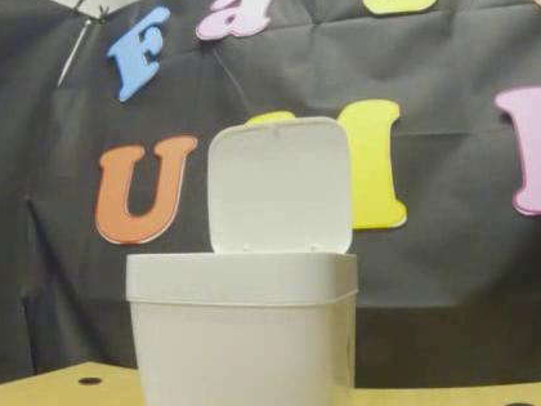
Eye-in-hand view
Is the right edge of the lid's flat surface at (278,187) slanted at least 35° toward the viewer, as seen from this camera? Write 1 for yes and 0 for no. 0
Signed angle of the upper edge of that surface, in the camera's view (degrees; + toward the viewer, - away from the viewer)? -11
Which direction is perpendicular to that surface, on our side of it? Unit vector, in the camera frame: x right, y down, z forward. x=-0.35, y=-0.13, z=-0.93
